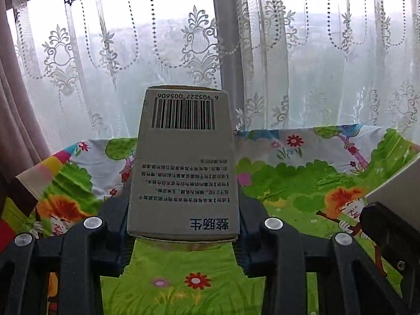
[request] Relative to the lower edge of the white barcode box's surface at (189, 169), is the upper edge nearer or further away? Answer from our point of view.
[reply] further away
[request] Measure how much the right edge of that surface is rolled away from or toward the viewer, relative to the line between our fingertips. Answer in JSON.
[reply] {"direction": "none", "degrees": 0}
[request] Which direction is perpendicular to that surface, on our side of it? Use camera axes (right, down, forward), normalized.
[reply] (0.12, -0.40, -0.91)
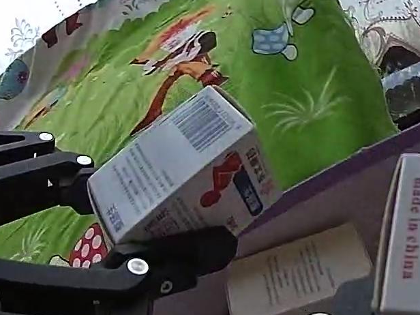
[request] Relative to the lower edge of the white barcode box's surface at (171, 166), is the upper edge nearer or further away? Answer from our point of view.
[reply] further away
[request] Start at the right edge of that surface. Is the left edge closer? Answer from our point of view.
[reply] no
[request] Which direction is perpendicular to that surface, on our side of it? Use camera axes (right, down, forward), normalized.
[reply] (-0.39, -0.63, -0.67)
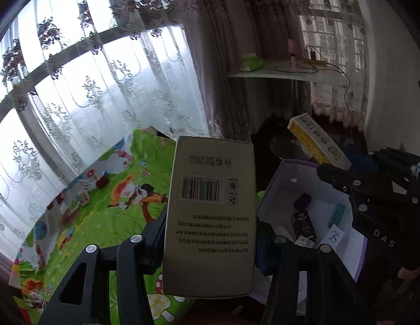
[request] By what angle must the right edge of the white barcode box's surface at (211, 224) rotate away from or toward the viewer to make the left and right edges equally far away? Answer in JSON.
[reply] {"turn": "toward", "degrees": 7}
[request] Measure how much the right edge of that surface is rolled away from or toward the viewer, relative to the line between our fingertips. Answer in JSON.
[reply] {"direction": "away", "degrees": 5}
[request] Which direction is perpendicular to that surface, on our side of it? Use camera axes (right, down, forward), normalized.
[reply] (0.12, -0.39, -0.91)
